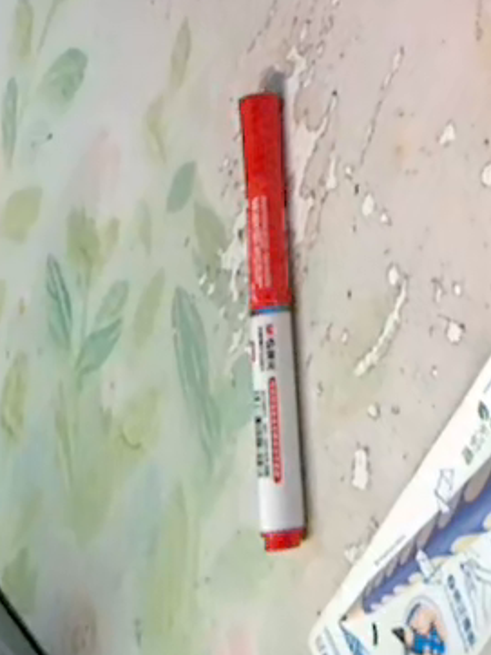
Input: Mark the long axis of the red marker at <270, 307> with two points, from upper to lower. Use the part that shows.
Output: <261, 92> and <281, 551>
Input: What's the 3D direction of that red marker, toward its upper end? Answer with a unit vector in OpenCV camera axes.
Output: (-0.07, -1.00, 0.06)
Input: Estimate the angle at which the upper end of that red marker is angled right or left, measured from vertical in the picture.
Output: 2 degrees left.
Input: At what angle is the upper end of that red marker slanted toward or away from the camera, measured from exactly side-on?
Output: 4 degrees away.
